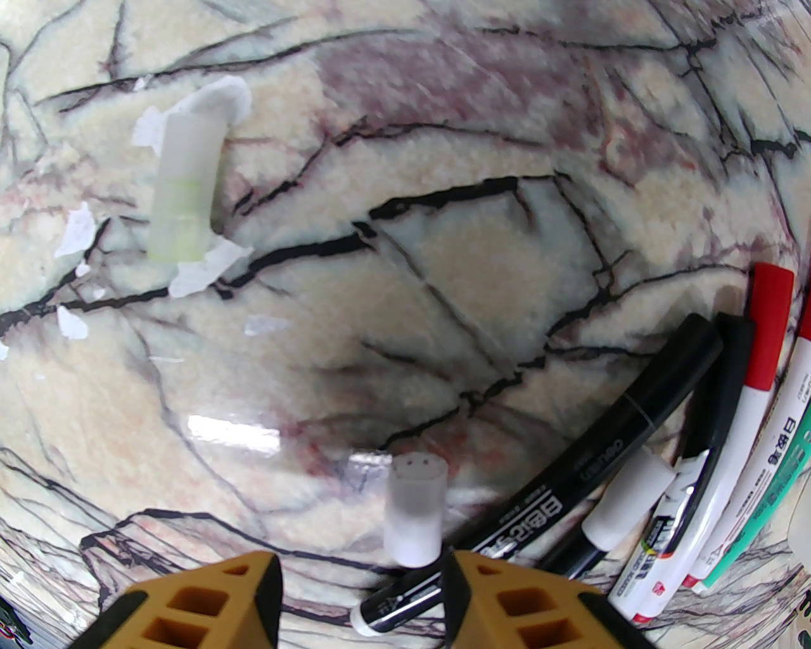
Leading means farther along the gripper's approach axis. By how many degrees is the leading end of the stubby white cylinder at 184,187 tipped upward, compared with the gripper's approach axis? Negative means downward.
73
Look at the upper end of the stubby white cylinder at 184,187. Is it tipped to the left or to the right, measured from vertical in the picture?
To the right.
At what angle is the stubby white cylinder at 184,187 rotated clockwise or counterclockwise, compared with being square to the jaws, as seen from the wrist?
Clockwise by 9 degrees.
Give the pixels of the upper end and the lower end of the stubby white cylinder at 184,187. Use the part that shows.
198,113 and 175,262
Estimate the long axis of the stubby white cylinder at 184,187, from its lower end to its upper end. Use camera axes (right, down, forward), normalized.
(0.16, -0.97, -0.16)
